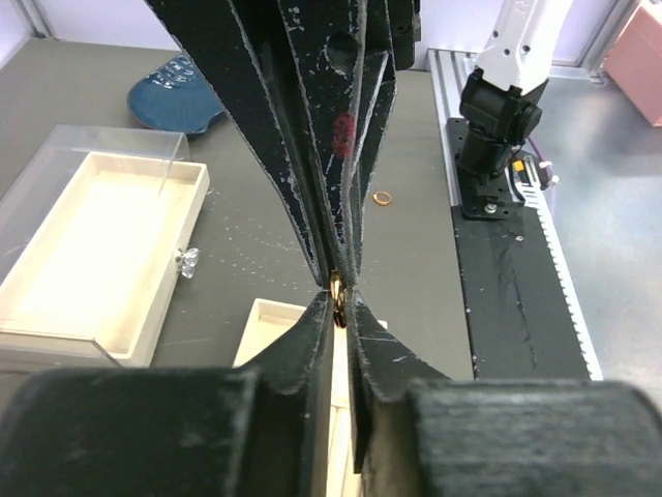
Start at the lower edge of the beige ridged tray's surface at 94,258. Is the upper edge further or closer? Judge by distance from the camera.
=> further
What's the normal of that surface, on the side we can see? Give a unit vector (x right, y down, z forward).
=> [0.07, -0.57, -0.82]
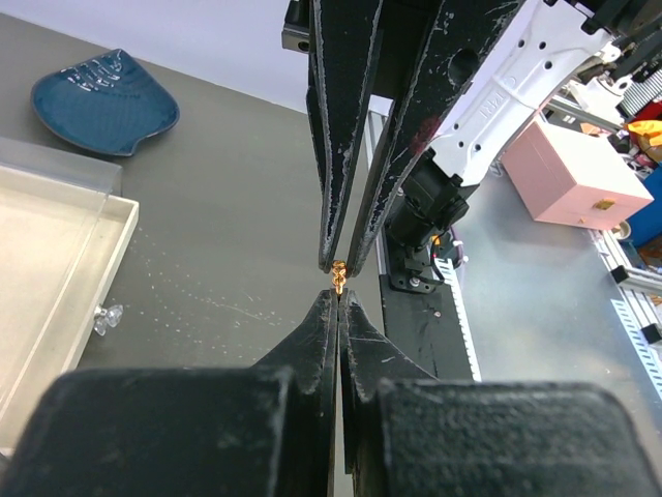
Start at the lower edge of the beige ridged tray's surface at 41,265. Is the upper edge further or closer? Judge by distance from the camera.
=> further
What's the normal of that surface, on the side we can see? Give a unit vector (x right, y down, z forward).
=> [0.37, -0.57, -0.73]
